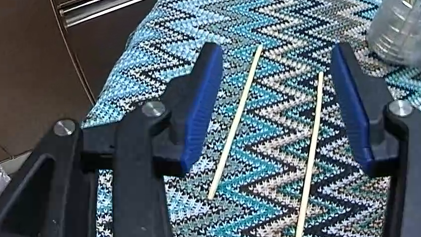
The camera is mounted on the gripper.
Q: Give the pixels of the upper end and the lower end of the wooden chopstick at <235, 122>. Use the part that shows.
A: <261, 44> and <210, 199>
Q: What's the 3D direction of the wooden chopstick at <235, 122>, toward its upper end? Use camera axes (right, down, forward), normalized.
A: x=0.33, y=-0.83, z=0.45
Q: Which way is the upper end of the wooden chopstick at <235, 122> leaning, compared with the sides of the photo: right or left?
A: Right.
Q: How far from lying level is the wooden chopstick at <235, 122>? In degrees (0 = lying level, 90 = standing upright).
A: 1°.
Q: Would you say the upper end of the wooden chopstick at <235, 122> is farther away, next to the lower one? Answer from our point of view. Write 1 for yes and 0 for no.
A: 1
